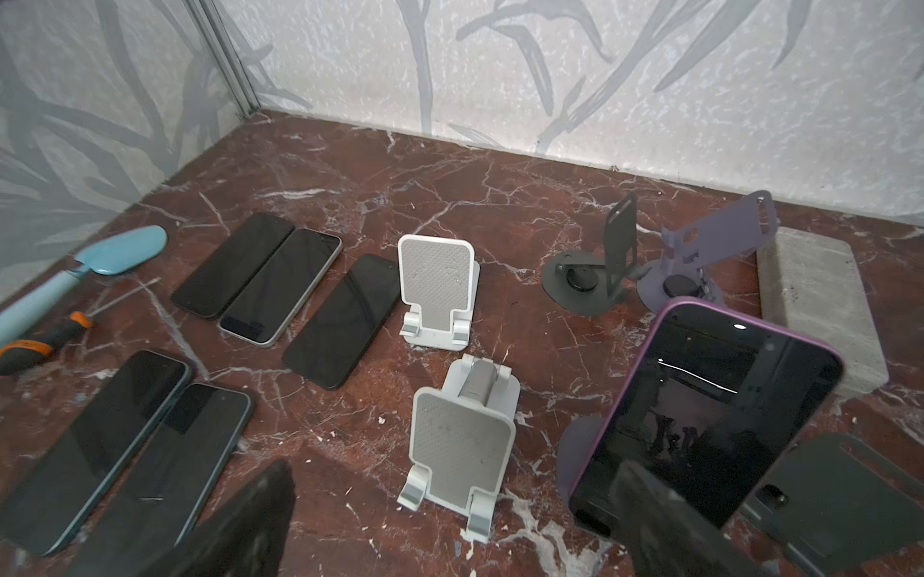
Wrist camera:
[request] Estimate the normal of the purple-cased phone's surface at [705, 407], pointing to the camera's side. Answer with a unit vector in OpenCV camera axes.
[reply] x=-0.36, y=0.26, z=-0.90
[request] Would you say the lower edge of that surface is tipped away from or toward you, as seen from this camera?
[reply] Away.
